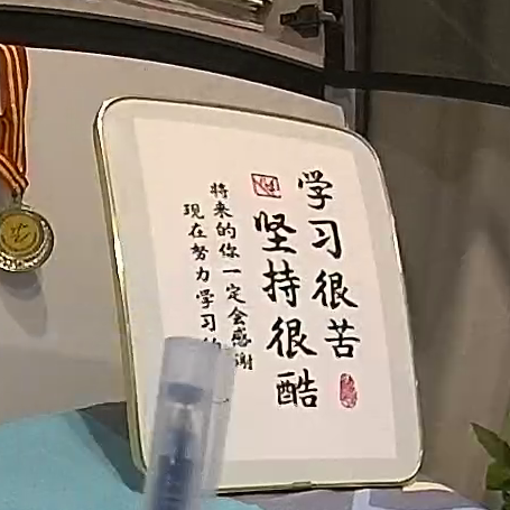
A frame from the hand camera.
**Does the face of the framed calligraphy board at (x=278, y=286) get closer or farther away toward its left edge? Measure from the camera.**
closer

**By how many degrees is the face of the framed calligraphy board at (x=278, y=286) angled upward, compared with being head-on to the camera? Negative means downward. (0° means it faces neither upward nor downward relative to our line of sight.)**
18

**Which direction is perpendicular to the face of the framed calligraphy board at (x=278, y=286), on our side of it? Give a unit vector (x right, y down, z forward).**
(0.45, -0.32, -0.84)

